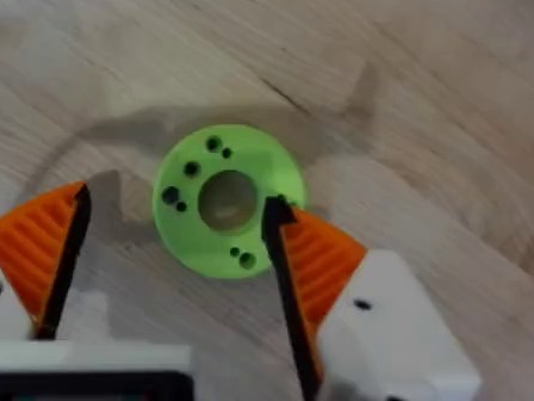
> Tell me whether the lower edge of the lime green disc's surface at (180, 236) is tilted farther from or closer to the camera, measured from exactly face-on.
Farther.
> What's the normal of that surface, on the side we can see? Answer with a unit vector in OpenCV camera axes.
[0.23, 0.12, -0.96]
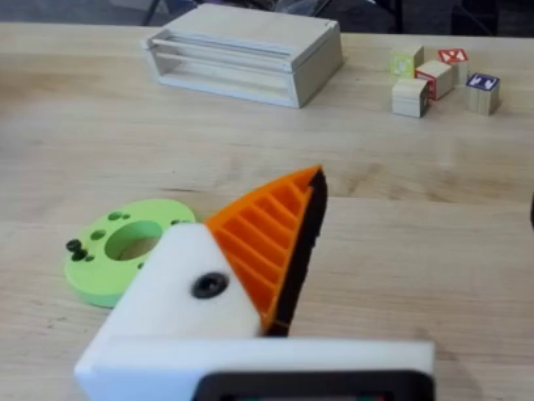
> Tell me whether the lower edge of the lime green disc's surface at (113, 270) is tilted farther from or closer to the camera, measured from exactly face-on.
Closer.
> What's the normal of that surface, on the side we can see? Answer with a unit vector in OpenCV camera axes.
[-0.21, -0.70, -0.68]
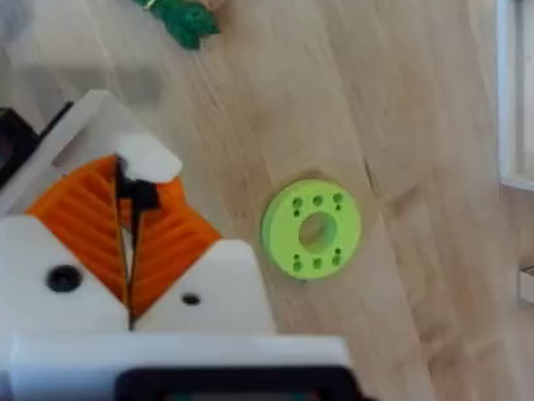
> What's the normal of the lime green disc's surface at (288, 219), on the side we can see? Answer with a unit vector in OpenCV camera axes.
[0.44, 0.23, -0.87]
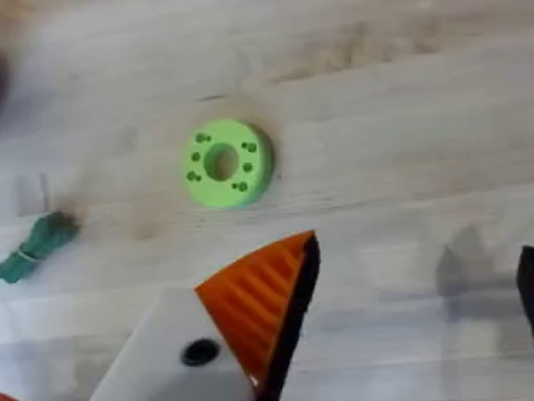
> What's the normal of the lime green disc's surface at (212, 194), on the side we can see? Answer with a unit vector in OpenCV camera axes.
[-0.48, -0.12, -0.87]
